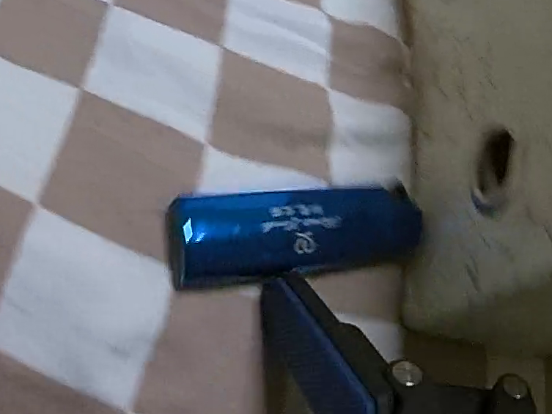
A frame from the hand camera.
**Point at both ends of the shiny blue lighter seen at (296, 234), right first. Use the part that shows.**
(420, 213) and (168, 247)

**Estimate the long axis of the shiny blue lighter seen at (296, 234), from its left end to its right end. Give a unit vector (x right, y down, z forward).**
x=0.89, y=-0.08, z=0.45

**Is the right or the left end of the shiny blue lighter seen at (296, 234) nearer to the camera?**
Left

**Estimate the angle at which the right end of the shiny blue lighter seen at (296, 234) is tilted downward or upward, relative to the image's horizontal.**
Up by 8 degrees

